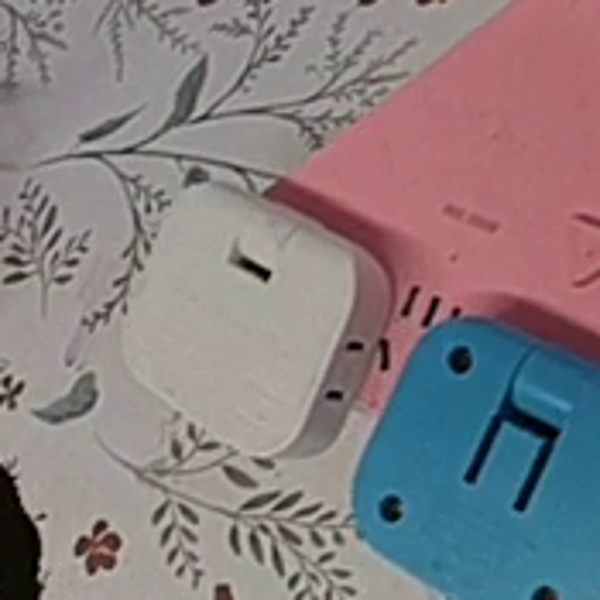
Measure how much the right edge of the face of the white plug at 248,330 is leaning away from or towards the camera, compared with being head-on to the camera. towards by 39°
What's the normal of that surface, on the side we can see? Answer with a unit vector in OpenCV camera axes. (-0.59, -0.15, -0.79)
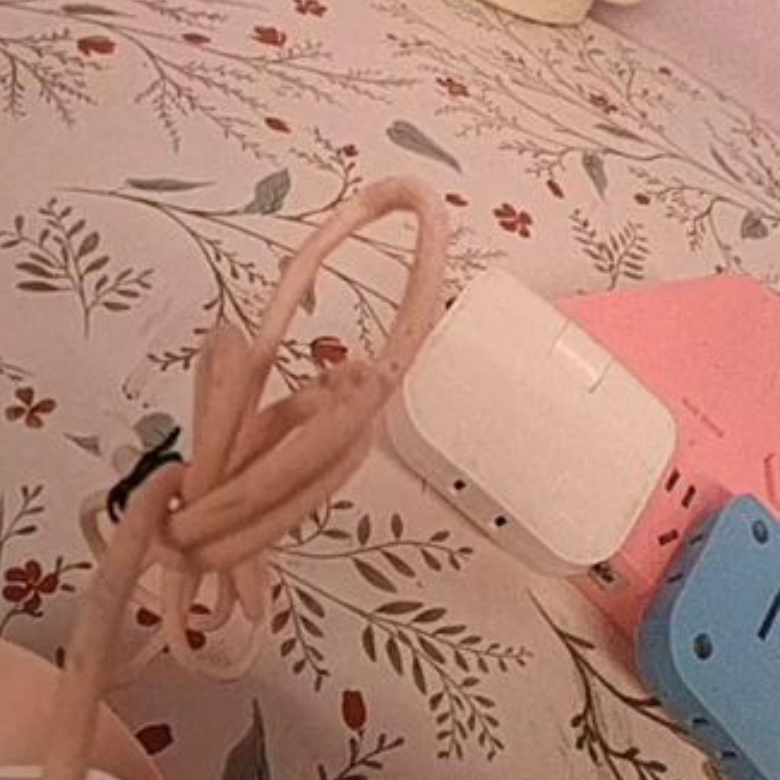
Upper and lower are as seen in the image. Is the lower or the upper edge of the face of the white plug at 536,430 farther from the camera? upper
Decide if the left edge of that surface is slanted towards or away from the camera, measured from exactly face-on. towards
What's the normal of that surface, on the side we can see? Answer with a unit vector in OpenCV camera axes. (0.26, -0.40, -0.88)
